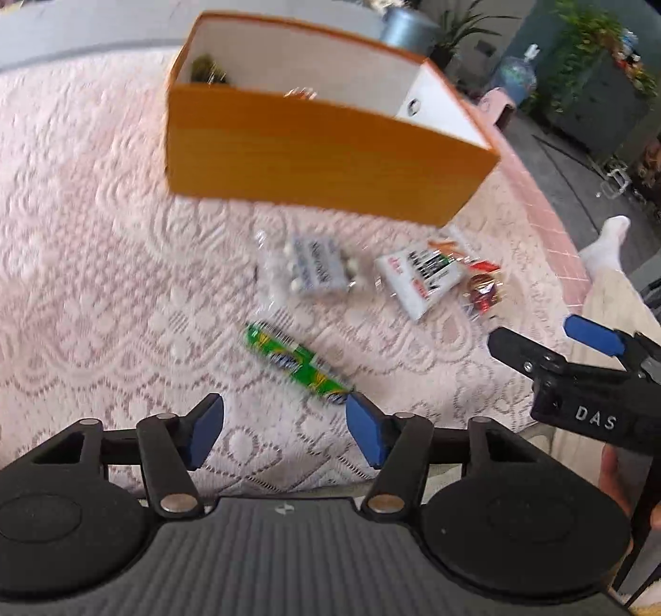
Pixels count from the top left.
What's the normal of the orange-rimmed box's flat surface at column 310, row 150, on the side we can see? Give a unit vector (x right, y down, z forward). x=0.12, y=0.90, z=-0.42
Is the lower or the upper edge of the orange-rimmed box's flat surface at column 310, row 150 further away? lower
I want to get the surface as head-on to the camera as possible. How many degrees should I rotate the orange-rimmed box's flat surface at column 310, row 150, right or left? turn it 8 deg left
